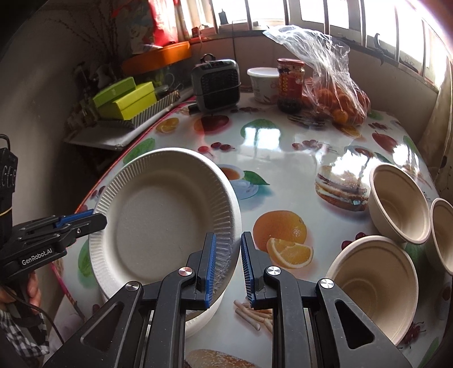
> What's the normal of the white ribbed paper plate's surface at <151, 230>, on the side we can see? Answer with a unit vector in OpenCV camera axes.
(-0.15, -0.43, -0.89)
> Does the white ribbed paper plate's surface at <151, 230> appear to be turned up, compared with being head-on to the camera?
Yep.
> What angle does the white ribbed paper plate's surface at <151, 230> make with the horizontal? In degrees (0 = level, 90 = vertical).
16 degrees.
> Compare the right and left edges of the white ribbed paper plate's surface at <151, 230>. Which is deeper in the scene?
Left.
